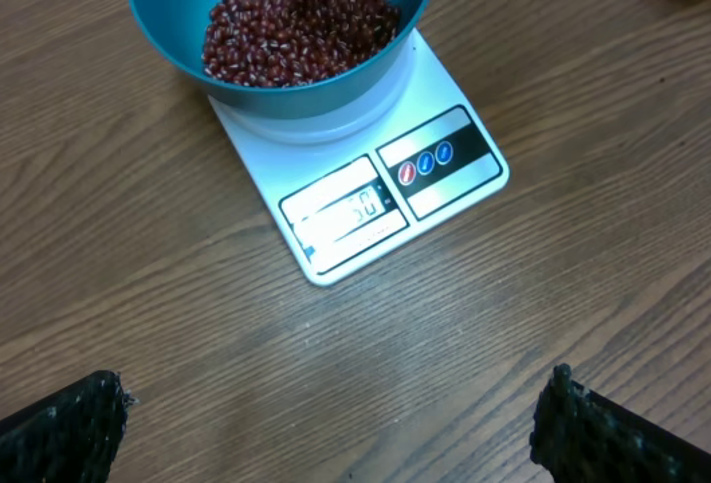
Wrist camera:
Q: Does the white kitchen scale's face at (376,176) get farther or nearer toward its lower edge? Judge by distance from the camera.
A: nearer
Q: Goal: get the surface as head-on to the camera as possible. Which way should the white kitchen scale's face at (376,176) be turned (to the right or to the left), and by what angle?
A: turn it left by 6°
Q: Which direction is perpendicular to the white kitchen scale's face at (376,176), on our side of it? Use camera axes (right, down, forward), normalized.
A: (0.06, -0.15, -0.99)
